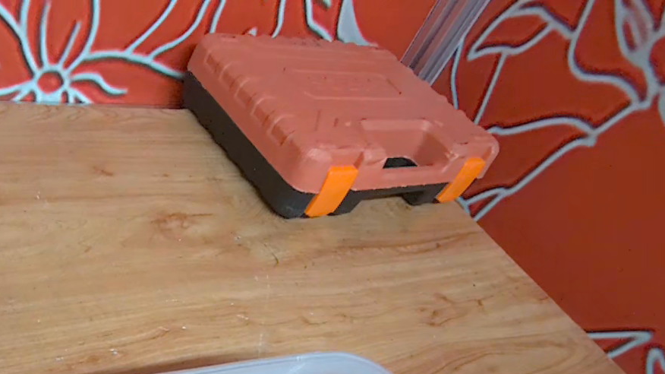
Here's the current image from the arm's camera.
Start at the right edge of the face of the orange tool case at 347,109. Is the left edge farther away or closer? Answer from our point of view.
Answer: Closer
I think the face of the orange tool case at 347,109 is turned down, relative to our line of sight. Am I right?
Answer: No
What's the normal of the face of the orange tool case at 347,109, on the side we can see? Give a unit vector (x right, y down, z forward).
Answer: x=0.48, y=-0.78, z=-0.40
